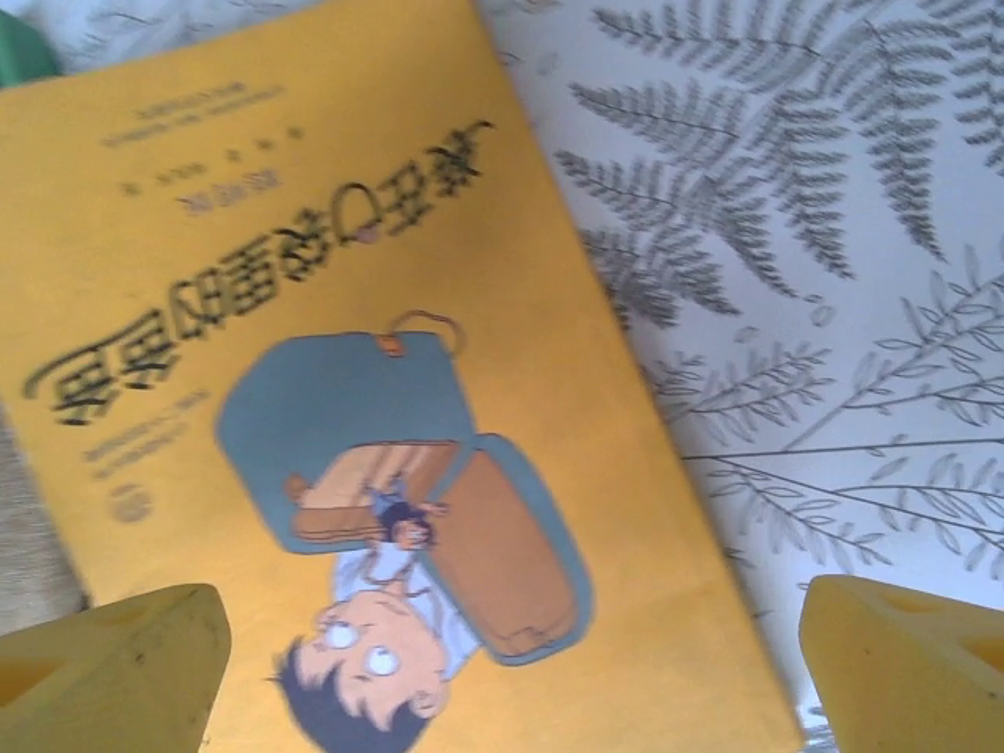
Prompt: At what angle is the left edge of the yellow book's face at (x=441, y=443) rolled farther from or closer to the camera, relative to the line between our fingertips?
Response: Farther from the camera by 7°.

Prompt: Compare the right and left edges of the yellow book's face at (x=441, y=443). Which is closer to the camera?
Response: The right edge.

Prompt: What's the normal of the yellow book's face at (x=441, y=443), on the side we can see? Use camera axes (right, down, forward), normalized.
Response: x=-0.13, y=-0.06, z=-0.99

